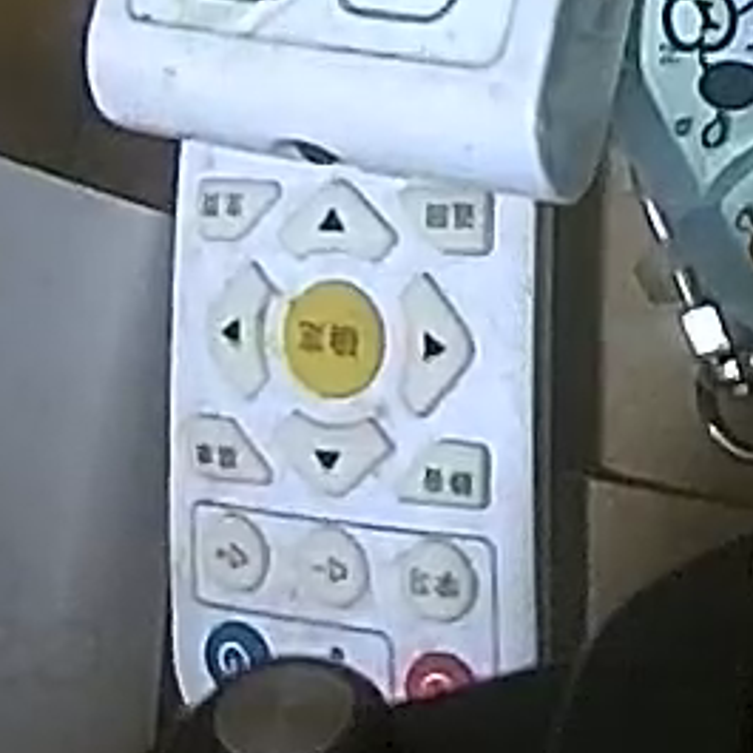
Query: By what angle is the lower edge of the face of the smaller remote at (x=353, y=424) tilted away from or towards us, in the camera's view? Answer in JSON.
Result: {"direction": "away", "degrees": 3}
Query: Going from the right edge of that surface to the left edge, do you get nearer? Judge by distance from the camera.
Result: no
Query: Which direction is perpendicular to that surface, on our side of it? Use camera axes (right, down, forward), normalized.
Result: x=-0.43, y=0.01, z=-0.90
